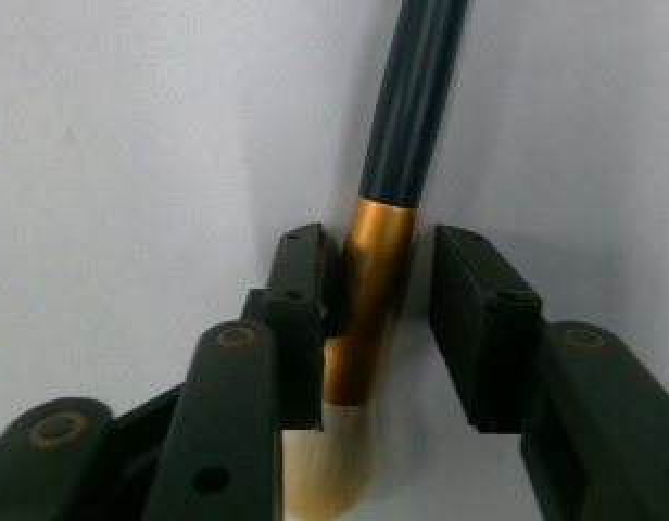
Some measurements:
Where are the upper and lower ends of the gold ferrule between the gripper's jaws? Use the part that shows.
column 386, row 203 and column 343, row 406
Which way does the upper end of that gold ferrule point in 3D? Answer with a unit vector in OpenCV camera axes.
x=0.19, y=-0.96, z=-0.20
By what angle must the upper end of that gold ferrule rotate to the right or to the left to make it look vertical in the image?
Turn it to the left by 12 degrees.
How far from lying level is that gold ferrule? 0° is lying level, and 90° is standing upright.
6 degrees.
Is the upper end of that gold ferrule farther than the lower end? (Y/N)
N
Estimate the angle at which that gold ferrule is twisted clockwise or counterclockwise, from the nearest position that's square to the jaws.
Clockwise by 11 degrees.
